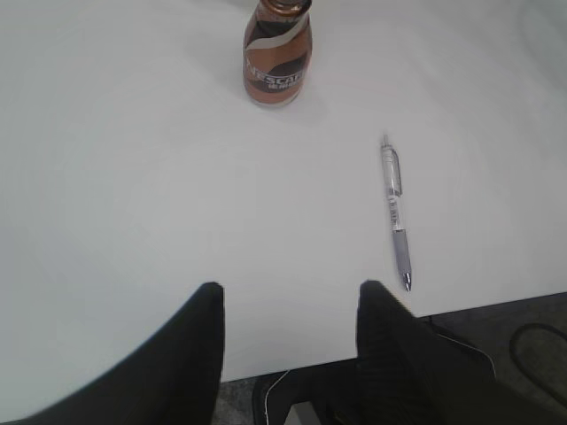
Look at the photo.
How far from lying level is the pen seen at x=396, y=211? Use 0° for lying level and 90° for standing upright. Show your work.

Ends: upper x=387, y=134; lower x=406, y=291
Axis, lower to upper (right, down, forward): x=-0.07, y=-0.98, z=0.18
Up: x=0.11, y=-0.18, z=-0.98
Result: 0°

